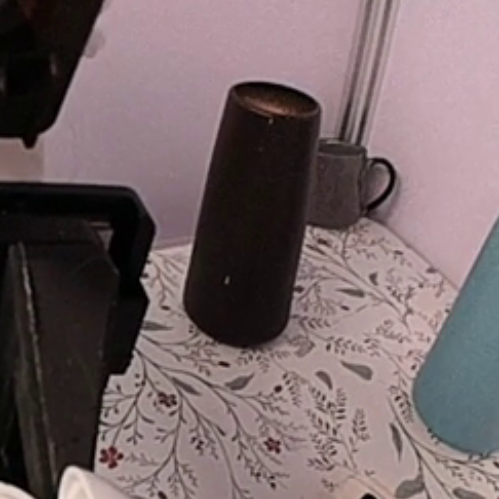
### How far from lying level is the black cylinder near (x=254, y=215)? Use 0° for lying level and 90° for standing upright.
87°

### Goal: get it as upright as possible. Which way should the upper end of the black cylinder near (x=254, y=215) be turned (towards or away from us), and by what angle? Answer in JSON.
{"turn": "towards", "degrees": 3}

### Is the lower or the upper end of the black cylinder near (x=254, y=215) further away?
The lower end

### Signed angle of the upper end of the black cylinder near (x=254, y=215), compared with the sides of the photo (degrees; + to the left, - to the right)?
-10

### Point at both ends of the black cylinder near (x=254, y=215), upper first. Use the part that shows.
(x=275, y=84) and (x=228, y=344)

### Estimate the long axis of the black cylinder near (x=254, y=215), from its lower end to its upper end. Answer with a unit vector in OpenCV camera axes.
[0.18, -0.86, -0.48]

